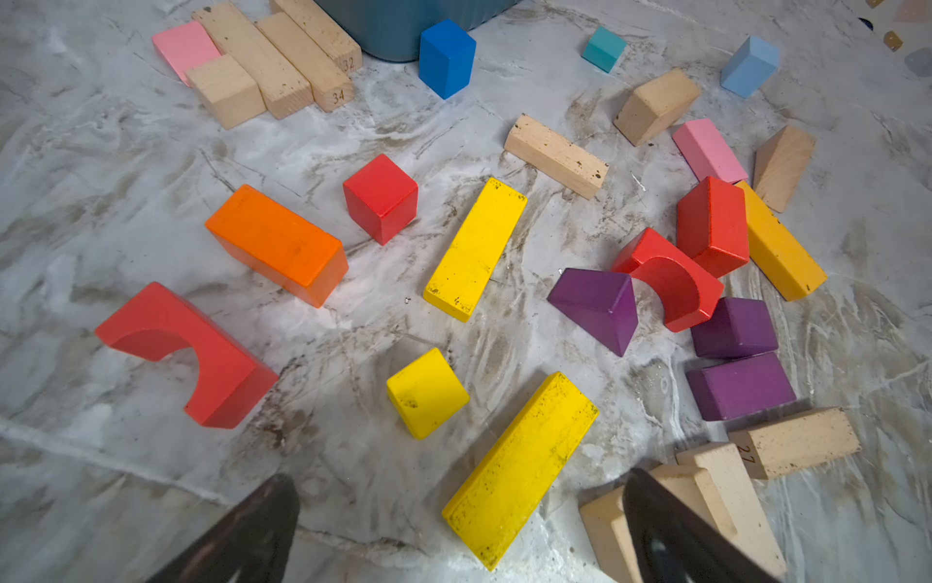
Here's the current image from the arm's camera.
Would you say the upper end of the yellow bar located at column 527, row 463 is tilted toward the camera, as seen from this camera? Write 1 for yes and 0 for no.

0

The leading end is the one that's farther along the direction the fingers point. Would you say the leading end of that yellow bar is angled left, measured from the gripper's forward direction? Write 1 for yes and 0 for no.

0

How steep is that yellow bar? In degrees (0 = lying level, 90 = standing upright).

0 degrees.

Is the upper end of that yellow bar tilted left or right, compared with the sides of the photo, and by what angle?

34 degrees right.

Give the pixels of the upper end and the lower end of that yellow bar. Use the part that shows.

column 578, row 386 and column 469, row 549

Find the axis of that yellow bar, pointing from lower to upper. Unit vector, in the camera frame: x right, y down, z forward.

(0.66, -0.64, 0.41)

